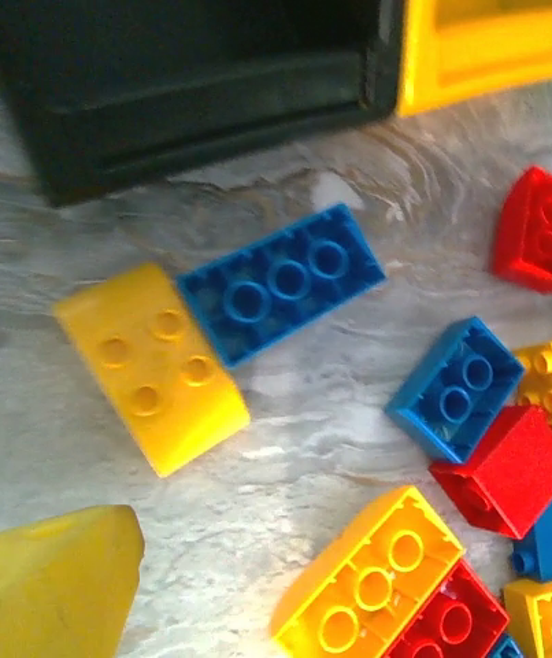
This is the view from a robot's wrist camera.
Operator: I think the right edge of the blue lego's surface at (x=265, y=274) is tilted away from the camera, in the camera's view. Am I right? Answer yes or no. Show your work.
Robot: Normal (right, down, forward): x=0.30, y=-0.15, z=-0.94
Result: Yes
